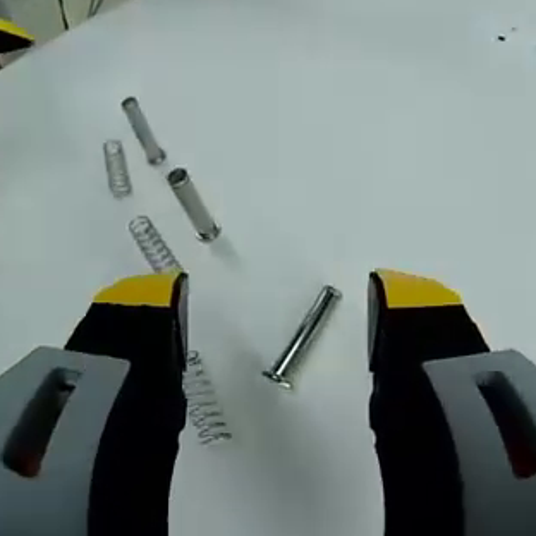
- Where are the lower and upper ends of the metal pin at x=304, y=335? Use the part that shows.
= x=274, y=382 and x=332, y=287
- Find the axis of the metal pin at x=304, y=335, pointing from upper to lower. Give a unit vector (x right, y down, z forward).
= (-0.52, 0.80, -0.28)
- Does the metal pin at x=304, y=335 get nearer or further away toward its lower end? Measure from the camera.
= nearer
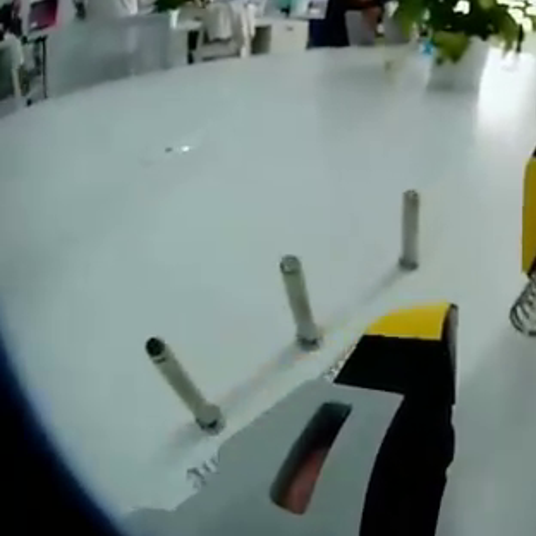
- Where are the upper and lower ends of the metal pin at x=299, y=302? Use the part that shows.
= x=288, y=256 and x=313, y=348
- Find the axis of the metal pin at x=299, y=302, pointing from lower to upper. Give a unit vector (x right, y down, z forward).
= (-0.17, -0.75, -0.64)
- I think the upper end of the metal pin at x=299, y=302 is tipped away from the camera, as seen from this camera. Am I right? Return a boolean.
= false
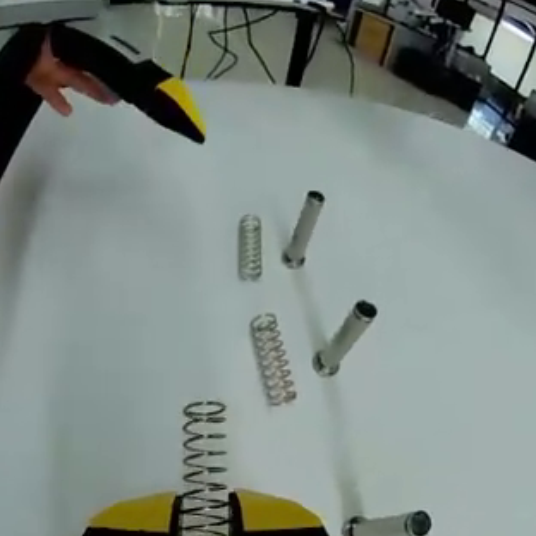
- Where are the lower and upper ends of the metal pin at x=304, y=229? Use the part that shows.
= x=290, y=267 and x=317, y=191
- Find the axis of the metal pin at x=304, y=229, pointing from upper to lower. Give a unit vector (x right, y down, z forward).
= (-0.21, 0.65, 0.73)
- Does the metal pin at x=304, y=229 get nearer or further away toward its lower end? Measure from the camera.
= further away
